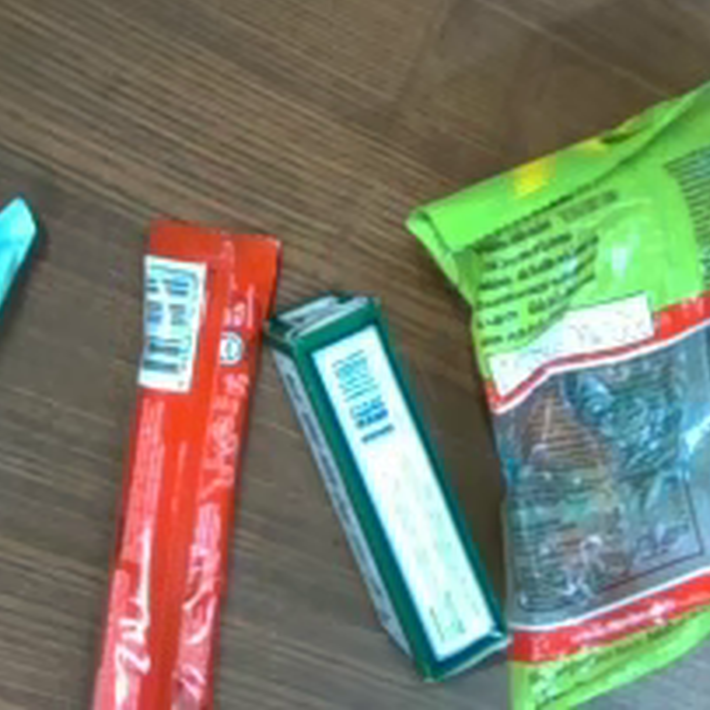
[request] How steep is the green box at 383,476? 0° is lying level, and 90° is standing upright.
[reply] 3°.
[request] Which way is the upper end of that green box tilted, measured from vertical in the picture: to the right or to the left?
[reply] To the left.
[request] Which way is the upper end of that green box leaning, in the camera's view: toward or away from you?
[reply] Toward me.
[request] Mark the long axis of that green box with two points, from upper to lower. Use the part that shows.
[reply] 310,301 and 464,669
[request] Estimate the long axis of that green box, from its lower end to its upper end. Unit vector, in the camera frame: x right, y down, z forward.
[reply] [-0.39, -0.90, -0.20]
